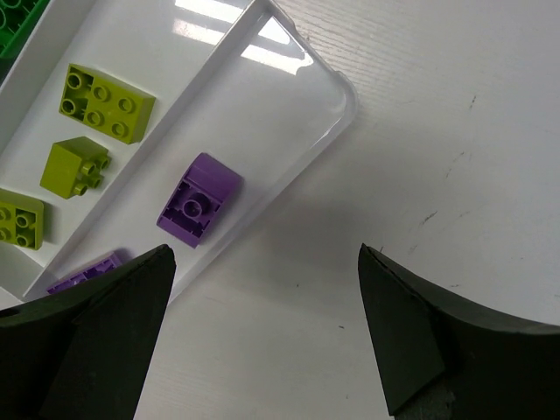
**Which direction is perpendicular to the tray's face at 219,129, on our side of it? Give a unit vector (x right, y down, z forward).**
[-0.07, 0.33, -0.94]

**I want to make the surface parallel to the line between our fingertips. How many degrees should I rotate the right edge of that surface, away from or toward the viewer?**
Turn it away from the viewer by 4°.

